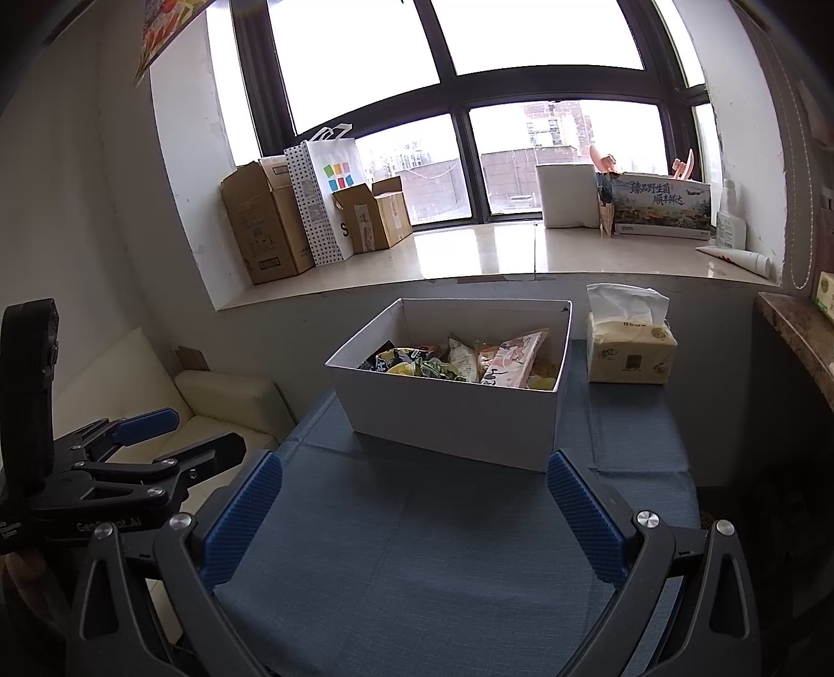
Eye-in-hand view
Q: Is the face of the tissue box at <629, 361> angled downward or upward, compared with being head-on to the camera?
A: Downward
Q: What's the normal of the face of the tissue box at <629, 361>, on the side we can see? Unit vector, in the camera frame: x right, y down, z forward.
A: [-0.38, 0.50, -0.78]
